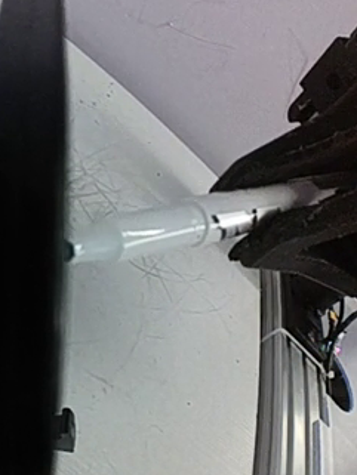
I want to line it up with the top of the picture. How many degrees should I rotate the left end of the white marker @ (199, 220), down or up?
Turn it 15° up
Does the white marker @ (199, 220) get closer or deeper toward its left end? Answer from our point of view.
Closer
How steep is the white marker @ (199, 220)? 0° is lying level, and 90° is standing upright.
26°
